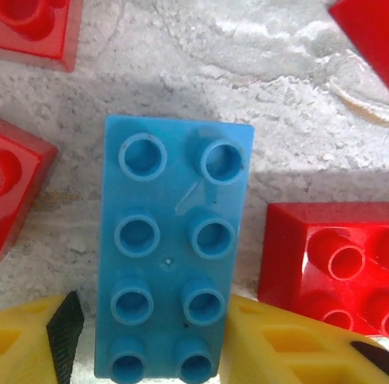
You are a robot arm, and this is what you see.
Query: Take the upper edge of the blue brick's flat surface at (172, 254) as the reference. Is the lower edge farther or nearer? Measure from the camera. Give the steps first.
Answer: Normal (right, down, forward): x=0.23, y=0.24, z=-0.94
Result: farther
